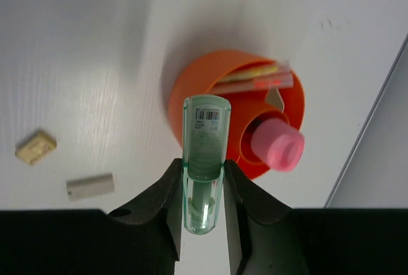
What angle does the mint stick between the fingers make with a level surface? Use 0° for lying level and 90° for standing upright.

8 degrees

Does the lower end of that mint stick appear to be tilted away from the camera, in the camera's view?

Yes

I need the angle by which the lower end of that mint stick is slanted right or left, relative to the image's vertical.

Left by 3 degrees

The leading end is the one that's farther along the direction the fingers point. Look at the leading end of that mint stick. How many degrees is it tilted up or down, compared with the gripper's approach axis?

Up by 57 degrees

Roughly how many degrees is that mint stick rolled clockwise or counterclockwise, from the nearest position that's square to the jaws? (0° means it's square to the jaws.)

Clockwise by 4 degrees

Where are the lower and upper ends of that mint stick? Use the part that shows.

199,234 and 207,94

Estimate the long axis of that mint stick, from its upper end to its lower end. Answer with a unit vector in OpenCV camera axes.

(-0.05, 0.94, 0.32)

